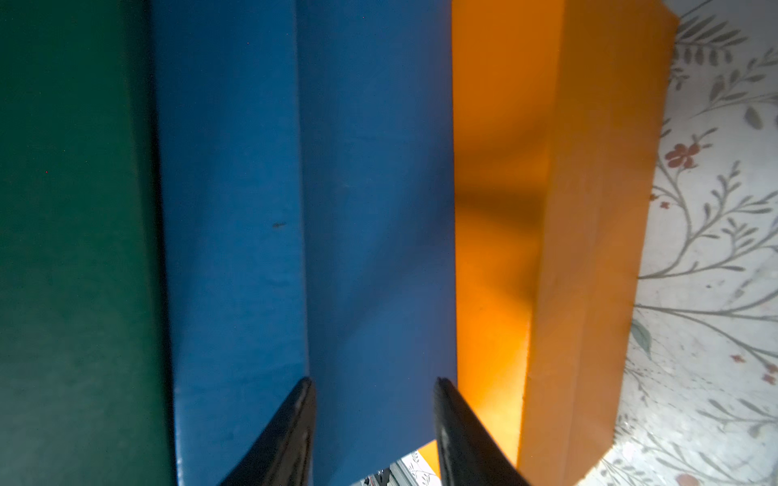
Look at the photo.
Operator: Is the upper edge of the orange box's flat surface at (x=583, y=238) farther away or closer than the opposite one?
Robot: Closer.
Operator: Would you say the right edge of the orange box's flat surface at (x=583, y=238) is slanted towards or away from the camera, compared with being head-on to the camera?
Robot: Away.
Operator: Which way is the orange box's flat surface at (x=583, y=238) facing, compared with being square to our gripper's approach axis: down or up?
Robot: Up.
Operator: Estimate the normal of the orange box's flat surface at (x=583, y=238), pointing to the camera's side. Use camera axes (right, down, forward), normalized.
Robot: (0.55, 0.14, -0.83)
